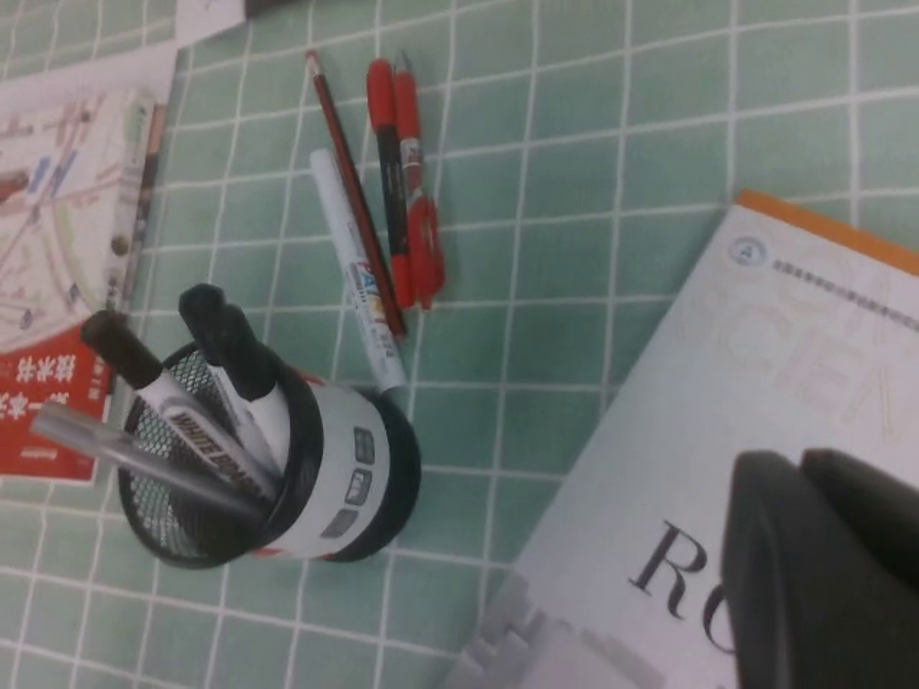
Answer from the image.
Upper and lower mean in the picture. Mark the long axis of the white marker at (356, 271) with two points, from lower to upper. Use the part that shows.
(393, 388) and (317, 150)
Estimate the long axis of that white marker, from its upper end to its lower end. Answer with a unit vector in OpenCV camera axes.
[0.31, 0.85, -0.43]
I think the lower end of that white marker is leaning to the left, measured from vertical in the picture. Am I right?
no
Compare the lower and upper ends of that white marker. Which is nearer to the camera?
the lower end
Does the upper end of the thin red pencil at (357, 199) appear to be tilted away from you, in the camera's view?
yes
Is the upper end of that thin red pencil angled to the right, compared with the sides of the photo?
no
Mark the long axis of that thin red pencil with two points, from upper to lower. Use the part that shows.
(309, 50) and (400, 336)
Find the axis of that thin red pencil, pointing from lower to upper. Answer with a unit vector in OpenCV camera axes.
[-0.30, -0.86, 0.42]
